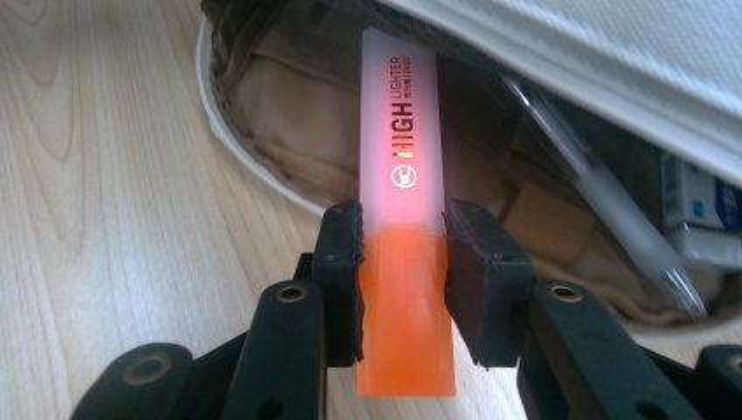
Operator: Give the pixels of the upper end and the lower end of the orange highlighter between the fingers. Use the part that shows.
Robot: 401,26 and 406,396
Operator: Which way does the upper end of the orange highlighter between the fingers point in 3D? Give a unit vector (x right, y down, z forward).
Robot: [0.02, -0.94, 0.34]
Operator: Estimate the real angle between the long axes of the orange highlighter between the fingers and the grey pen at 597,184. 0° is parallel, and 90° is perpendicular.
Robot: 32 degrees
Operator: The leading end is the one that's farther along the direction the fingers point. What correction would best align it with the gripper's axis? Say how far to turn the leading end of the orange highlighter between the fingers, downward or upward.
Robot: Turn it down by 52 degrees
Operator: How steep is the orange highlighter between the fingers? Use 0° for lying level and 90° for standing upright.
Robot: 1 degree
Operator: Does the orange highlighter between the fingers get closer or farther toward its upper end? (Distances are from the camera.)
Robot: Farther
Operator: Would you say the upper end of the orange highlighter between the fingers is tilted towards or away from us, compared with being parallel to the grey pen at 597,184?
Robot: Away
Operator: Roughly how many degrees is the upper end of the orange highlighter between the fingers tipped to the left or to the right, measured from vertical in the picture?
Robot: Left by 1 degree
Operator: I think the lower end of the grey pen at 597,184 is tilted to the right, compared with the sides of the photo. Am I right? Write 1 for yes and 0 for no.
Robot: 1
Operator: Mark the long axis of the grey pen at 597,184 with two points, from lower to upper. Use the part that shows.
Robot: 702,317 and 510,74
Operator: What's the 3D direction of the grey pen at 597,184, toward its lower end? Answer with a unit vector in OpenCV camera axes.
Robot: [0.51, 0.83, -0.22]
